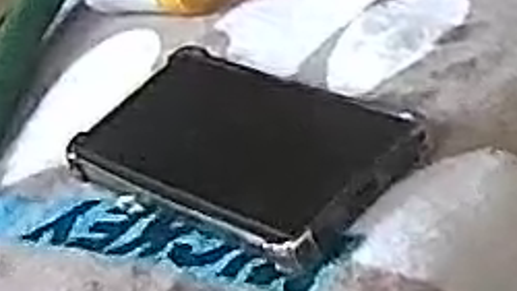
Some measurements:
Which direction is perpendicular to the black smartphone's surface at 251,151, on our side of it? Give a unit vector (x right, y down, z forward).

(-0.36, -0.80, -0.47)

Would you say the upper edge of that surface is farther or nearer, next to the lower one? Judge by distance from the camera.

Farther.

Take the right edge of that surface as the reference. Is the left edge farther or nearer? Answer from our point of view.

Farther.

